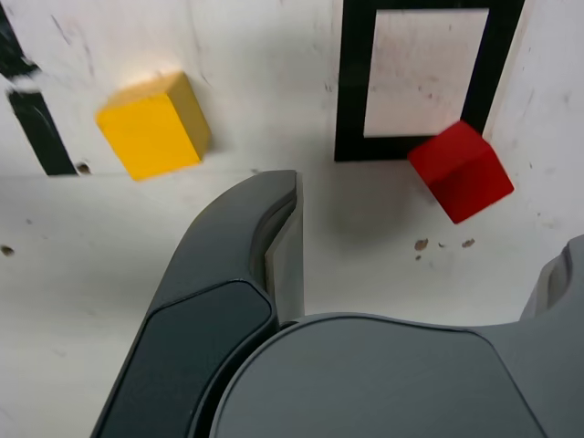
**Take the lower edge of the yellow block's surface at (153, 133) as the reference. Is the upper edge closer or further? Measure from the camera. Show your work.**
Normal (right, down, forward): [0.09, 0.57, -0.82]
Result: closer

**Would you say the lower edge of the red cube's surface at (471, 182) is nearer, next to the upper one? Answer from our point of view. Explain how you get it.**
Normal (right, down, forward): [-0.04, 0.43, -0.90]
Result: no

